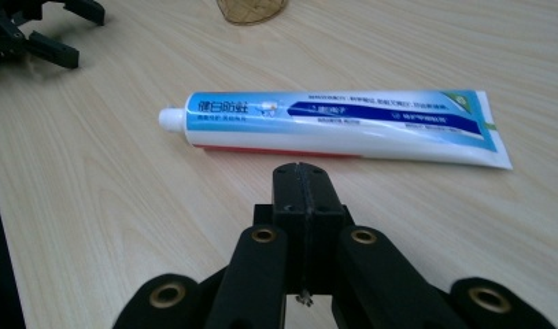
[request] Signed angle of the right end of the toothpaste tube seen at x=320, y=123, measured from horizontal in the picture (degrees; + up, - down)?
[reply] -1
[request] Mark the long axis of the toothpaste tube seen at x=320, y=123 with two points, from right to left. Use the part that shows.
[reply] x=517, y=128 and x=159, y=119
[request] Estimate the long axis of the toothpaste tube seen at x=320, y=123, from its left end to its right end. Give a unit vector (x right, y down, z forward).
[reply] (0.99, 0.04, -0.10)
